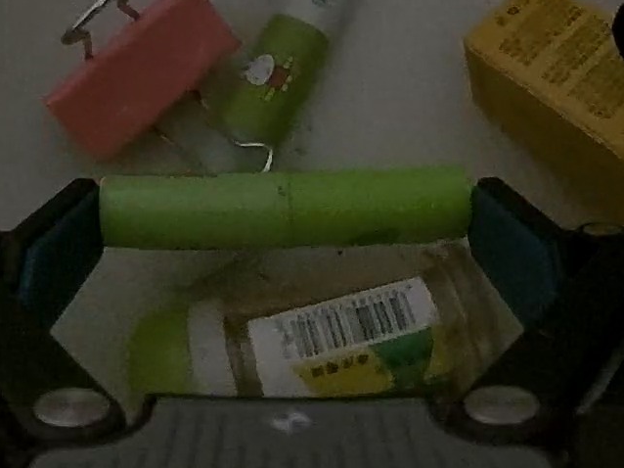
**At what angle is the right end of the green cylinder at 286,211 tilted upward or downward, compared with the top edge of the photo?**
Up by 2°

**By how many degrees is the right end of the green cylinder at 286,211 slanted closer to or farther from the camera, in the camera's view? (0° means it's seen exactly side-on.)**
Farther by 1°

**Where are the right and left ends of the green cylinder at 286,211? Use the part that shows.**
473,202 and 100,212

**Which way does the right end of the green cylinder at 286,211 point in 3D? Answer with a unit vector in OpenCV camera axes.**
[1.00, -0.03, 0.06]

